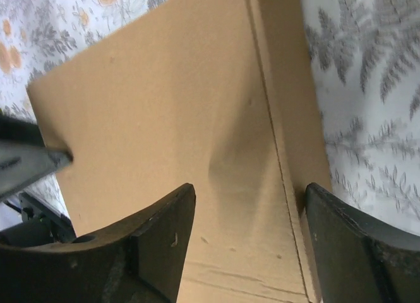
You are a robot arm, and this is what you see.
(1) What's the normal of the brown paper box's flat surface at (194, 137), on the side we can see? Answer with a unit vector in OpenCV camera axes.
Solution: (-0.62, 0.24, -0.74)
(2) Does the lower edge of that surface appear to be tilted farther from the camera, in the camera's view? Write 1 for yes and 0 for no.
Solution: 1
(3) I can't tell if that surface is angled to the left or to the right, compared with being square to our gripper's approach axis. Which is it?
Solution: To the left.
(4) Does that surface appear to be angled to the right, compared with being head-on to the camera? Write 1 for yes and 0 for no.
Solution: 0
